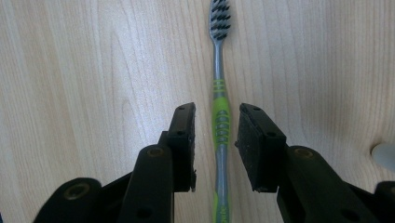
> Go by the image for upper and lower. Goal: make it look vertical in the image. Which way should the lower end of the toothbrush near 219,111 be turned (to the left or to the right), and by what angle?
turn it to the left by 1 deg
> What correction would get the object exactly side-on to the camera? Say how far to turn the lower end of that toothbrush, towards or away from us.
turn it towards us by 6 deg
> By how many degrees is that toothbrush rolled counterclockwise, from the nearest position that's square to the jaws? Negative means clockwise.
2
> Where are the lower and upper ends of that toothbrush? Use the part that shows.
222,222 and 217,0
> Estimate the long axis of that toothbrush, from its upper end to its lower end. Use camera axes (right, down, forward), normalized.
x=0.03, y=1.00, z=0.07
